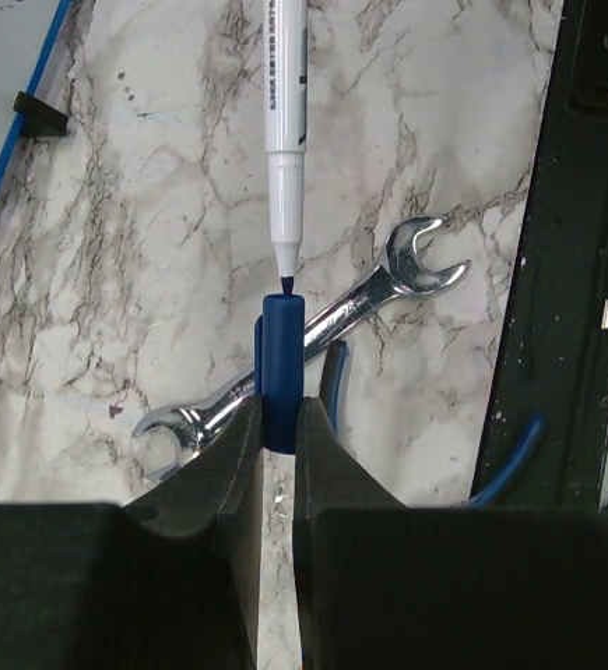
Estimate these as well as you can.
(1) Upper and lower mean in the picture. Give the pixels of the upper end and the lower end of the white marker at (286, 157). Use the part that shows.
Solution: (283, 0) and (288, 292)
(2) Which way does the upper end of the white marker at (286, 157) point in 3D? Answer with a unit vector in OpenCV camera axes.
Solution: (-0.01, -0.96, -0.28)
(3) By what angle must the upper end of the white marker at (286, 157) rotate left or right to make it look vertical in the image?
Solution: turn it 1 degree right
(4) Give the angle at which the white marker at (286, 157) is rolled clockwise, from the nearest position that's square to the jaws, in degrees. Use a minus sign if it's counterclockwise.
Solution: 0
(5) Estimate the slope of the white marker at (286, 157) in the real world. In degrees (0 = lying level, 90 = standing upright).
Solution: 27 degrees
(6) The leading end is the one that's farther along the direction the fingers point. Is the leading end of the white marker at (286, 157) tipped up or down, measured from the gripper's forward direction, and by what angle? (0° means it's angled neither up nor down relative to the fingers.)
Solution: 57 degrees up
